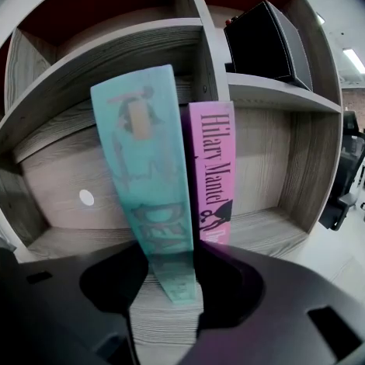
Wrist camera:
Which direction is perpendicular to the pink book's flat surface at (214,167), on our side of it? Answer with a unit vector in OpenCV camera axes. x=0.12, y=0.39, z=-0.91
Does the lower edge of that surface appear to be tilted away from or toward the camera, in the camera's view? away
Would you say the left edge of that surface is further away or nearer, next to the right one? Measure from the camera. nearer
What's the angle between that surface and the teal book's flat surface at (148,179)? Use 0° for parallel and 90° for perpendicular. 5 degrees
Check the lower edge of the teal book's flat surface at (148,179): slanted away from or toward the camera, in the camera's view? away
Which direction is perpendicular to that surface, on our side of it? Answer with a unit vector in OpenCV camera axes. x=0.06, y=0.35, z=-0.94
